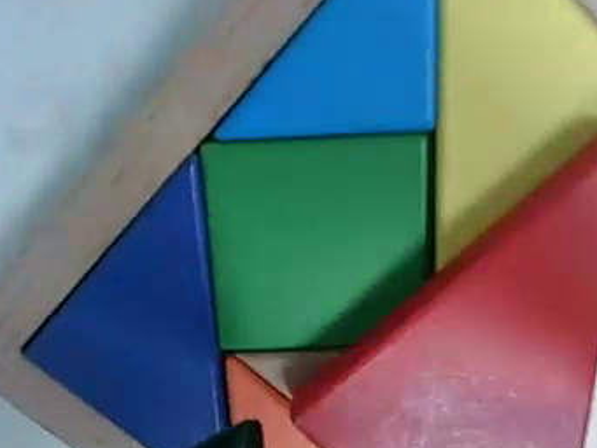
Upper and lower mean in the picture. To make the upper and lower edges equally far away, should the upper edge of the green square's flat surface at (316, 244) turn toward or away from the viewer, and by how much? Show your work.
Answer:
Normal (right, down, forward): (-0.03, 0.27, -0.96)
Result: turn it 17° away from the viewer
